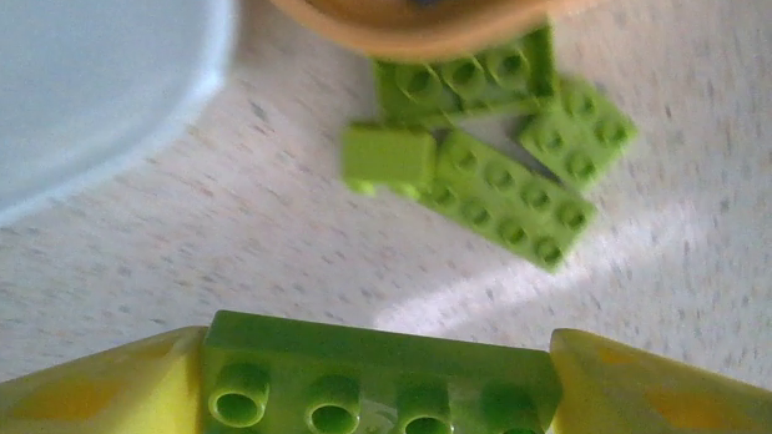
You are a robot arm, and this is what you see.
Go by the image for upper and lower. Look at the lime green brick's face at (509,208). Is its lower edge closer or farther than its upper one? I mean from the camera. farther
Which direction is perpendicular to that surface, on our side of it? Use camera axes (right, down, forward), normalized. [0.01, 0.30, -0.95]
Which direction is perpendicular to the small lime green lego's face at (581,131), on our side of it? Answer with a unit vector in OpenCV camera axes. [-0.03, 0.29, -0.96]
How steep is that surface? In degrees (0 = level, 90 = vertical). 3°
